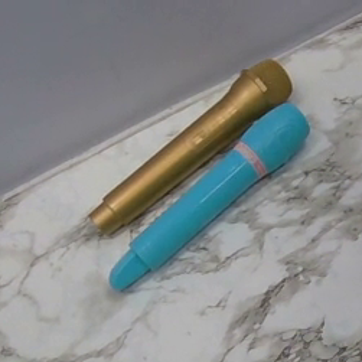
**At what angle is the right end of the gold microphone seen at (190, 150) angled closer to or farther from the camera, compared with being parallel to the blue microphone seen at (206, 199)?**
Closer by 2 degrees

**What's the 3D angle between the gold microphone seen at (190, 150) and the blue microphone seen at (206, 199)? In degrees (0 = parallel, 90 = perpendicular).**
2 degrees

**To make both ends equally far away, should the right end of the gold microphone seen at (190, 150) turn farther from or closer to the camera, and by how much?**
Turn it closer to the camera by 6 degrees

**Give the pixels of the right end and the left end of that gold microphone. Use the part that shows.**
(284, 69) and (98, 230)

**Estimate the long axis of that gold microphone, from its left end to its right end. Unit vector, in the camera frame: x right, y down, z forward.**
[0.75, -0.66, 0.05]

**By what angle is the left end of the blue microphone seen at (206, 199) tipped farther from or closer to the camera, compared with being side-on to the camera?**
Closer by 6 degrees

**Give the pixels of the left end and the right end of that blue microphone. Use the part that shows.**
(112, 287) and (301, 112)

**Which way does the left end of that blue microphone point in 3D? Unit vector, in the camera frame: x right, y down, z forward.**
[-0.73, 0.67, -0.09]

